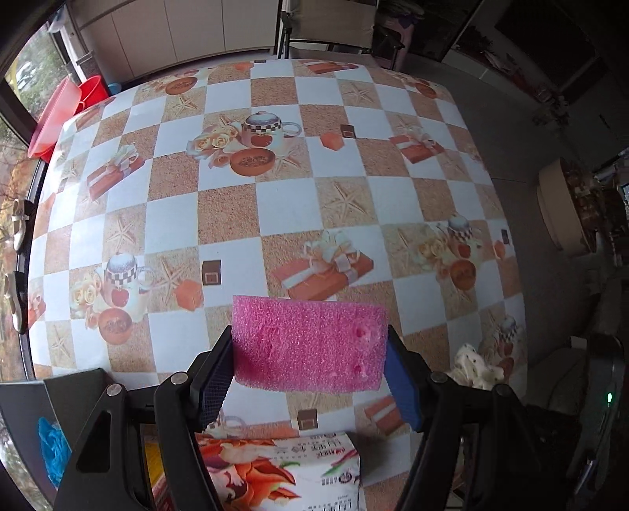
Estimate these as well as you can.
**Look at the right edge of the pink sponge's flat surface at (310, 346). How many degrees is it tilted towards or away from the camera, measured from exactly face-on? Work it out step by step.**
Normal (right, down, forward): (0.05, -0.16, -0.99)
Result: away from the camera by 2 degrees

